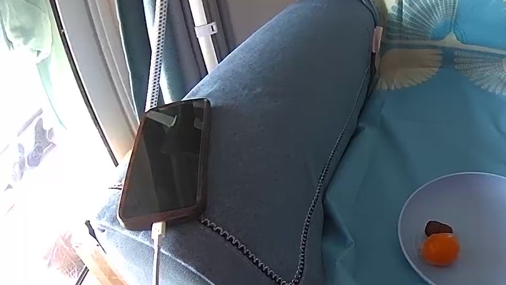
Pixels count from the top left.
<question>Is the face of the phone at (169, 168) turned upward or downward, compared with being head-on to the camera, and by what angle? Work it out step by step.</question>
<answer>Normal (right, down, forward): x=-0.10, y=-0.78, z=-0.61
Result: 50 degrees upward</answer>
